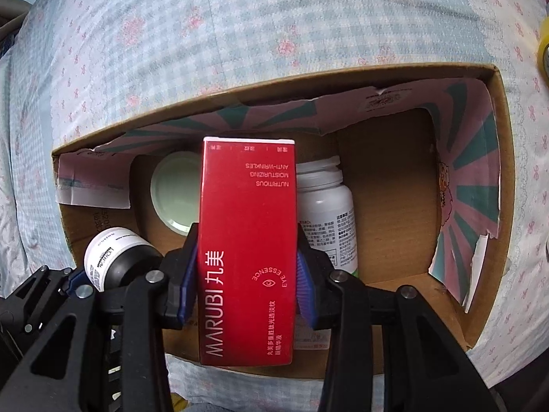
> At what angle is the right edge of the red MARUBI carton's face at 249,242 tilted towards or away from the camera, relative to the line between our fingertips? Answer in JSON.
{"direction": "away", "degrees": 2}
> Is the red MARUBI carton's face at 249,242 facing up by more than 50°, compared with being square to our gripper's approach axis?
nope
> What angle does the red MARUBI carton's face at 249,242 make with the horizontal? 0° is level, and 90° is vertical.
30°
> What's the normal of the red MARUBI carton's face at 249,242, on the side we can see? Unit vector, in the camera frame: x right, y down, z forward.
x=0.16, y=-0.08, z=-0.98
